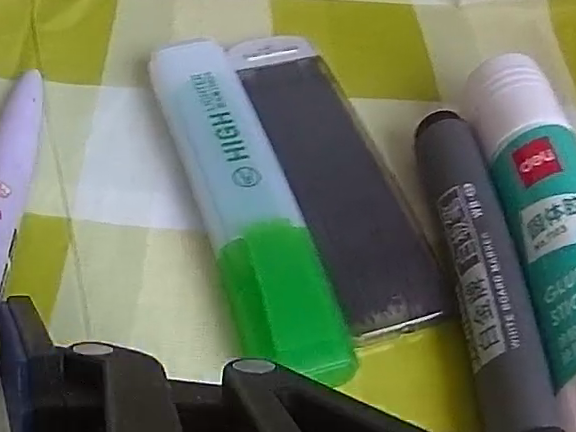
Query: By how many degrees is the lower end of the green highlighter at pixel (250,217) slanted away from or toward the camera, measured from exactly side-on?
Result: Toward the camera by 39 degrees
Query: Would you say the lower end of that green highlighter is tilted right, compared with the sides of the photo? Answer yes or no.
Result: Yes
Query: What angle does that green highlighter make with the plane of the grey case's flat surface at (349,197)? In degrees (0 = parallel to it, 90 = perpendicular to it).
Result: 1 degree
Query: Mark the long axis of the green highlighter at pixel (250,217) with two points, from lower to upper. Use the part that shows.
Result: (314,397) and (175,41)
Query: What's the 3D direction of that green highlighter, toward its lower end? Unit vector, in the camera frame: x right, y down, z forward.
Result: [0.34, 0.74, -0.58]
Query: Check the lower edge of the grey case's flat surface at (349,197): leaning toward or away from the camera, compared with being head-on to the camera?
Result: Toward the camera
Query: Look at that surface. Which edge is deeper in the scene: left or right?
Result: The right edge
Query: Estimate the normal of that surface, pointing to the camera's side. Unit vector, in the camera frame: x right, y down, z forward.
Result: [0.18, -0.63, -0.75]
